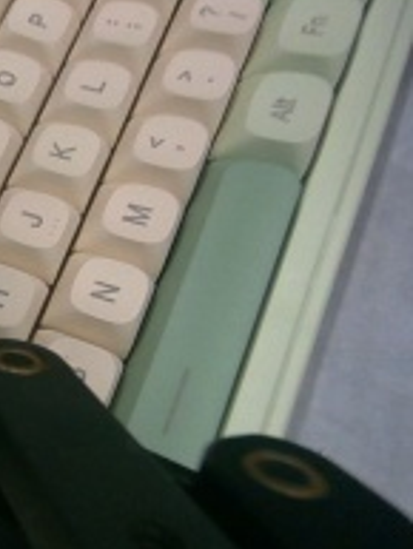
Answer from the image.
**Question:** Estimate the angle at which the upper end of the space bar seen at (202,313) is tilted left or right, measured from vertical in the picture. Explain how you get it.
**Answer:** Ends: upper (254,163); lower (153,453)
Result: 19 degrees right

